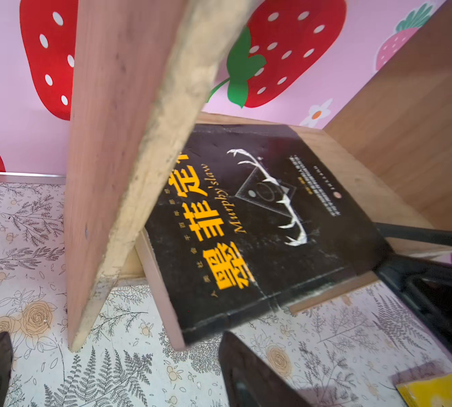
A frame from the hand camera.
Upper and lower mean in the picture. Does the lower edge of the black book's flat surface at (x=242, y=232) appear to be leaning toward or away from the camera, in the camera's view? toward the camera
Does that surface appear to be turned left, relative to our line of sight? no
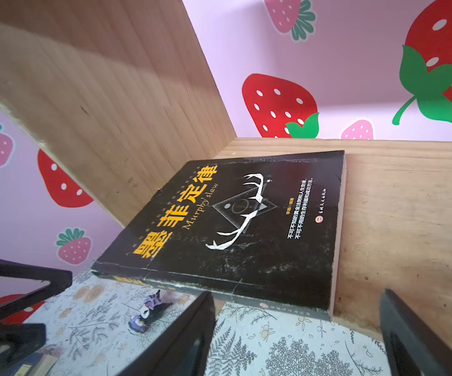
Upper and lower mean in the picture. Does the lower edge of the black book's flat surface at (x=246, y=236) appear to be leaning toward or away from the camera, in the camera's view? toward the camera
